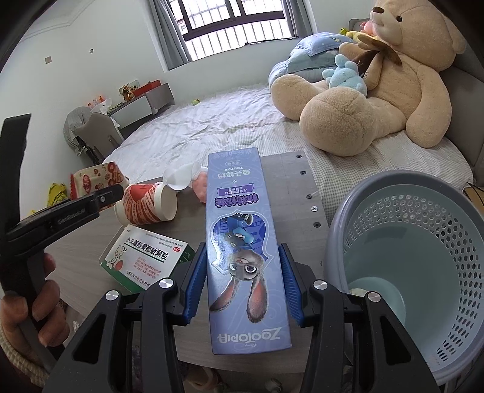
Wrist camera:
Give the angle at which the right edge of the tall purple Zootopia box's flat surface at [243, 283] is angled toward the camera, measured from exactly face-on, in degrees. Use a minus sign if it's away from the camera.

5

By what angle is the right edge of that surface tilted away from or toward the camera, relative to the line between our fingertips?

5 degrees toward.

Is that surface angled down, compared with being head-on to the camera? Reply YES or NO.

NO

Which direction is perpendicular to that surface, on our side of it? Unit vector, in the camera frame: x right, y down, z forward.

[-0.09, -0.59, -0.80]

